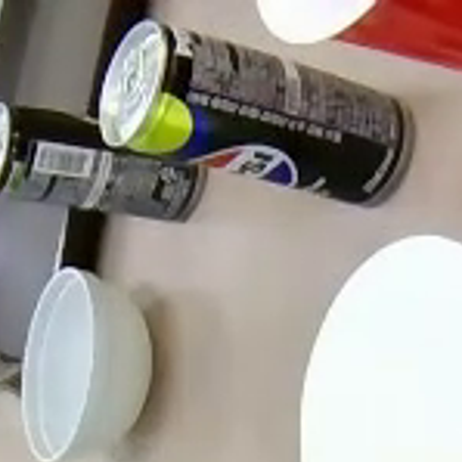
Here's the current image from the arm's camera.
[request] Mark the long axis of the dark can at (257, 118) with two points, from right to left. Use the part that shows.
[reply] (407, 163) and (106, 80)
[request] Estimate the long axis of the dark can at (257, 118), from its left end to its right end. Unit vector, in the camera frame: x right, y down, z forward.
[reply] (0.86, 0.20, 0.48)
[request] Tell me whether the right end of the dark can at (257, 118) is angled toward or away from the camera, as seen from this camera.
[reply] Away.
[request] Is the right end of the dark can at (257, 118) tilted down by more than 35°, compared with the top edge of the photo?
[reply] No.
